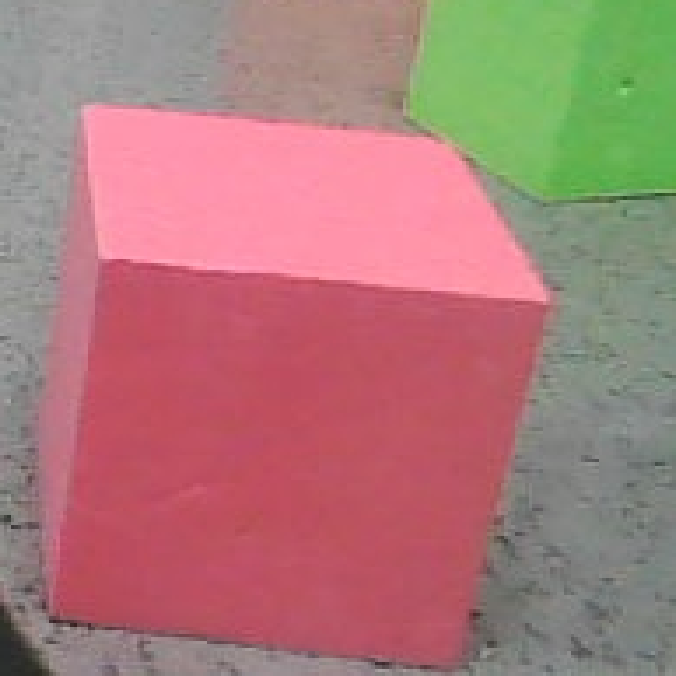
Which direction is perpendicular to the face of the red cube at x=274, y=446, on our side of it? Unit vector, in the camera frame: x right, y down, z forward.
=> [0.16, 0.43, -0.89]
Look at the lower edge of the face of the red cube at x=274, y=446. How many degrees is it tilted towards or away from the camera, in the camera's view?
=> Away by 29 deg.
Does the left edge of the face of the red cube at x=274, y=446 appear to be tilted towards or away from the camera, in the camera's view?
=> Towards.
